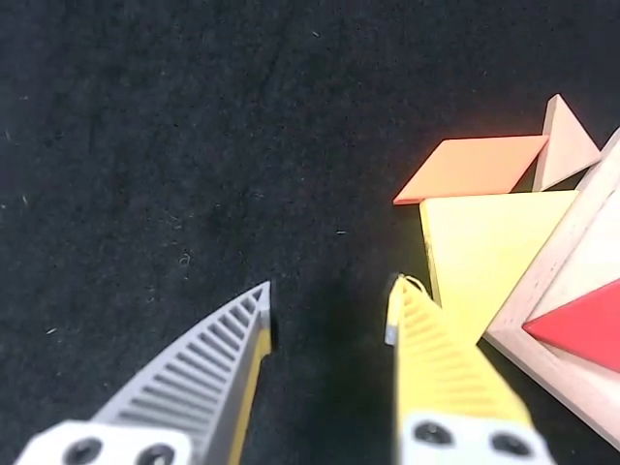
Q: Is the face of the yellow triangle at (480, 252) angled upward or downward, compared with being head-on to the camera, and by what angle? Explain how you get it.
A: Normal (right, down, forward): (0.10, -0.21, -0.97)
Result: Up by 11°.
